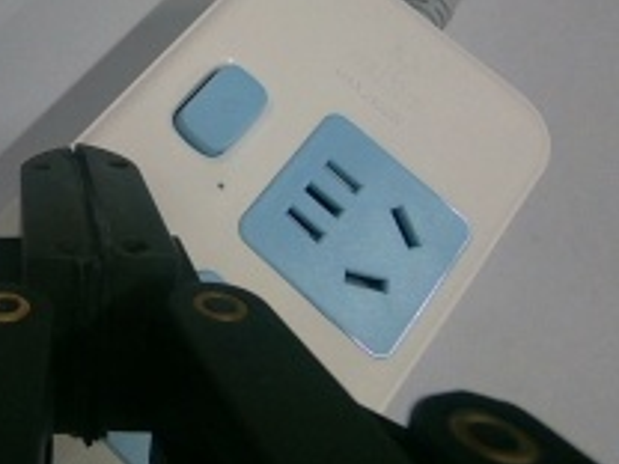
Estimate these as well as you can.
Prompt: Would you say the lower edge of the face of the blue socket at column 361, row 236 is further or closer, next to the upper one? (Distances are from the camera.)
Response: closer

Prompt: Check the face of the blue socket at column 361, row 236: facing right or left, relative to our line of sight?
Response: right

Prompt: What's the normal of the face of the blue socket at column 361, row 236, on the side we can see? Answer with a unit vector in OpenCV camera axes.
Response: [0.46, -0.22, -0.86]

